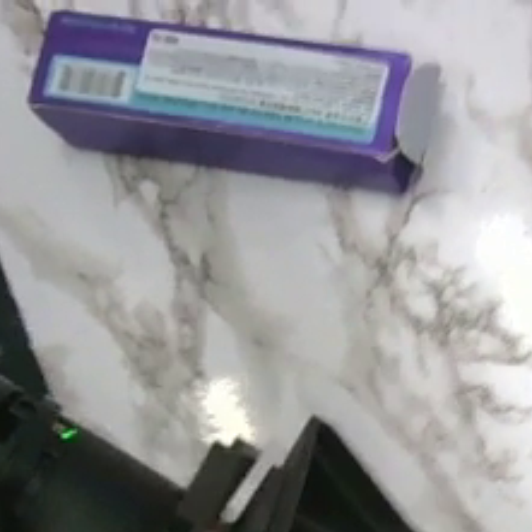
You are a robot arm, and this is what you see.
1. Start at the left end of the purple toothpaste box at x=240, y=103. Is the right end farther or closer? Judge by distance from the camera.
closer
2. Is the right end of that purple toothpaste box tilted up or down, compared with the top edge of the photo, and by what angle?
down by 8 degrees
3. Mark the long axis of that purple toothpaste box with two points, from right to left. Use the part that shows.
x=435, y=131 and x=28, y=74
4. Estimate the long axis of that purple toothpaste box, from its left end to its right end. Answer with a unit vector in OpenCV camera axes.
[0.90, 0.14, -0.42]
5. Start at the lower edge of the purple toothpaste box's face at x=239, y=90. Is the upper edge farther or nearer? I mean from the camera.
farther
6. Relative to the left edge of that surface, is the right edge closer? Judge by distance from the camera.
yep
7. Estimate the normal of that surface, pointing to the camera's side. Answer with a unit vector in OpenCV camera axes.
[-0.34, -0.31, -0.88]
